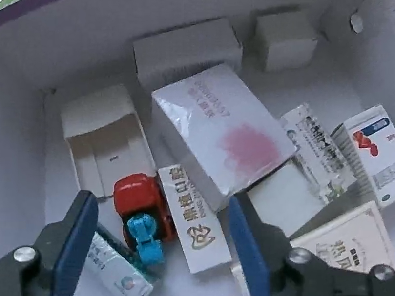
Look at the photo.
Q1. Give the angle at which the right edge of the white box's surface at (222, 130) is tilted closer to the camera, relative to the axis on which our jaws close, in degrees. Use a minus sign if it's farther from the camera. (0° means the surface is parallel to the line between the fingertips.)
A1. -1

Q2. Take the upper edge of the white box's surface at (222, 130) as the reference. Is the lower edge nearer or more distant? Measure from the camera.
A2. nearer

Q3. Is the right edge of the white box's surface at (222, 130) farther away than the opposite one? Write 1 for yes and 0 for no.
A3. 1

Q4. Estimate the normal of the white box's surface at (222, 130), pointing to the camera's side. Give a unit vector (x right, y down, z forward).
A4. (0.13, -0.45, -0.88)

